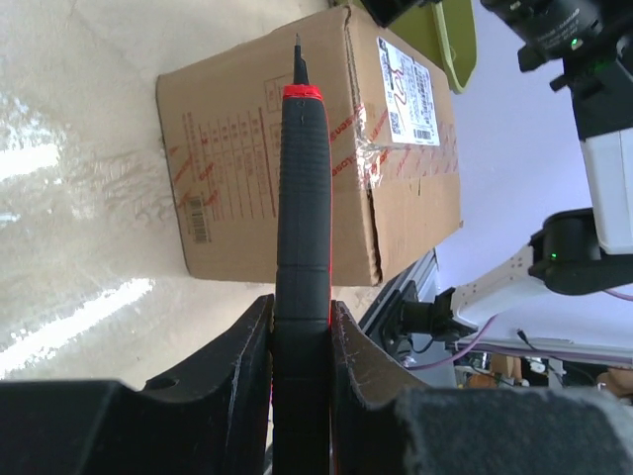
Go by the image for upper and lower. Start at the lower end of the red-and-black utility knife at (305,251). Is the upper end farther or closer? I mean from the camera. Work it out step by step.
Ends: upper (306,36); lower (304,474)
Axis, lower to upper (right, down, forward): x=0.00, y=-0.99, z=0.17
Result: farther
